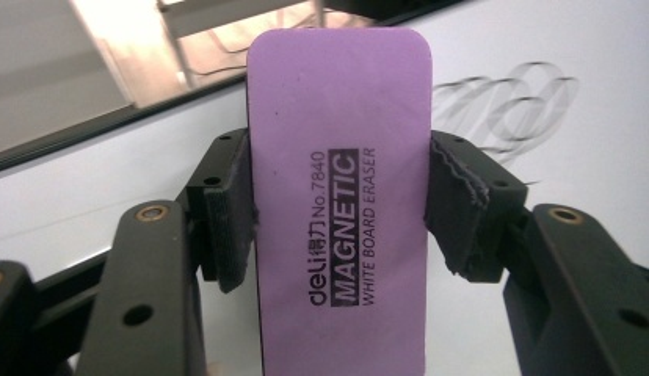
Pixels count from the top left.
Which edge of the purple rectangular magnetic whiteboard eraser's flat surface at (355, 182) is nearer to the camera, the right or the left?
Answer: Left
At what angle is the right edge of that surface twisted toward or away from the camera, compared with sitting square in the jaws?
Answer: 4° away
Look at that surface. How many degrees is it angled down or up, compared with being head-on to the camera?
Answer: 5° down
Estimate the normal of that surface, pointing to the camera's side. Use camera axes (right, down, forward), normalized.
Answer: [0.09, 0.10, -0.99]
